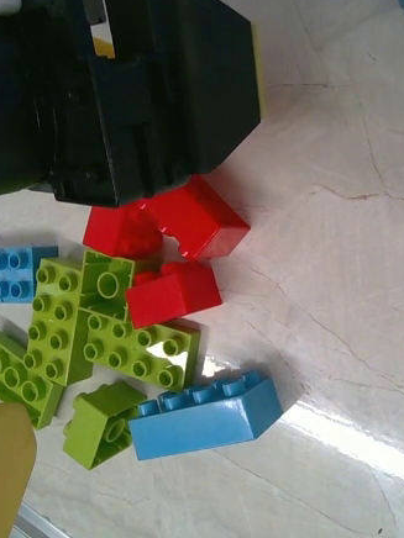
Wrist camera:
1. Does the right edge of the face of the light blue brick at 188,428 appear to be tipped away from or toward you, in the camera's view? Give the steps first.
Normal (right, down, forward): x=-0.49, y=0.06, z=-0.87
Result: Toward
